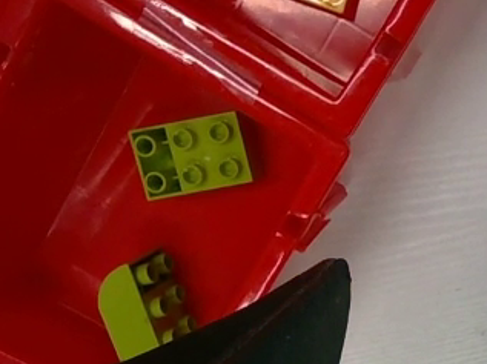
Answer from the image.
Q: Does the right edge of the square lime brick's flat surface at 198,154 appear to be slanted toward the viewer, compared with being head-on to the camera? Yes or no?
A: yes
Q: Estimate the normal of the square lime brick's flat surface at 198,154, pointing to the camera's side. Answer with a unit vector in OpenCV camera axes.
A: (-0.37, 0.16, -0.92)
